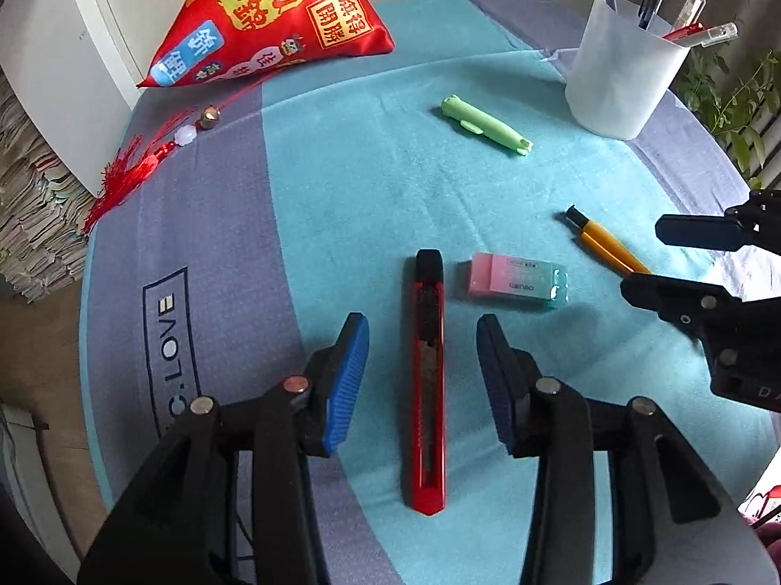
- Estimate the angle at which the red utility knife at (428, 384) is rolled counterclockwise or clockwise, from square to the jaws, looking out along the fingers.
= 0 deg
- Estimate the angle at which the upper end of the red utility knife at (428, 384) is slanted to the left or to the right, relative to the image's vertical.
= 0 deg
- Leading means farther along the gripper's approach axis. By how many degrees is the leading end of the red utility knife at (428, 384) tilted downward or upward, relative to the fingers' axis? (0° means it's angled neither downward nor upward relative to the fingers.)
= 48 deg upward
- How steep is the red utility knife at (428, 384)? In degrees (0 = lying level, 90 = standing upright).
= 2 deg
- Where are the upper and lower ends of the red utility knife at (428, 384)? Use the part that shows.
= (428, 249) and (428, 516)
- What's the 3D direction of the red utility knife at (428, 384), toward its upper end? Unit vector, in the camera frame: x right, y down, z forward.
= [0.04, -0.95, 0.30]
